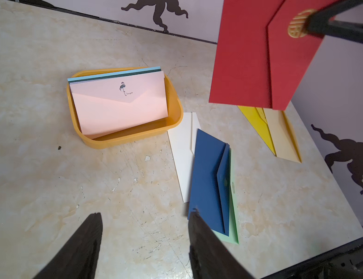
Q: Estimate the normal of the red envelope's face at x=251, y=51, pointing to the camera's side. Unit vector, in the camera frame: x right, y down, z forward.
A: x=-0.26, y=0.67, z=-0.69
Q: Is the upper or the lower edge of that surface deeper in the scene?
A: Lower
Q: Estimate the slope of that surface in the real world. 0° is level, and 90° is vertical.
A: 80°
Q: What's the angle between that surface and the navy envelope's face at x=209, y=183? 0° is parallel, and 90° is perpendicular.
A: 82°
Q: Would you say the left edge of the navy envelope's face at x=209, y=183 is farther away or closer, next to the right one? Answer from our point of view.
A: Closer
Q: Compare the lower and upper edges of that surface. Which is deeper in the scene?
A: Upper
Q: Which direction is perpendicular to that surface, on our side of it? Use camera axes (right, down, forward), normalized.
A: x=0.51, y=-0.39, z=-0.77
